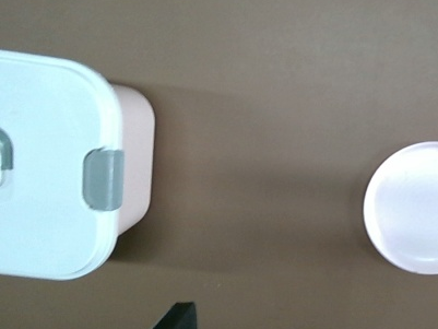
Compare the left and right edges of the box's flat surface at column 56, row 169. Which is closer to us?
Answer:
The right edge
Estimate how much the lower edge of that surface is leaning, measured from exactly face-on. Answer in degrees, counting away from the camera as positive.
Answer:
12
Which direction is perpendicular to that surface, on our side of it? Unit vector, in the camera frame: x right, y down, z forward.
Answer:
(-0.31, 0.15, -0.94)
